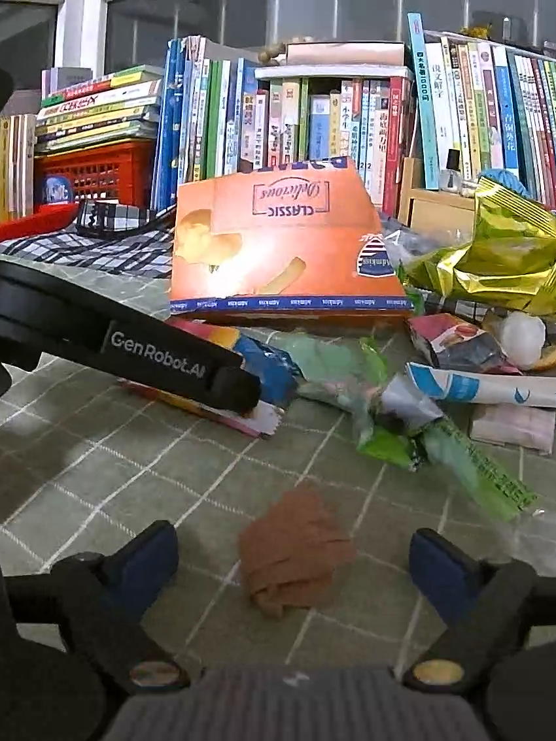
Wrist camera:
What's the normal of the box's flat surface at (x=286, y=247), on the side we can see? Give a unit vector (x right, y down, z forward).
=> (-0.12, -0.08, -0.99)
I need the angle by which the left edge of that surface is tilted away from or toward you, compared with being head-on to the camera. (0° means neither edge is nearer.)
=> Away by 6°.
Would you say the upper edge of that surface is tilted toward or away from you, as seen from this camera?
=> Away.
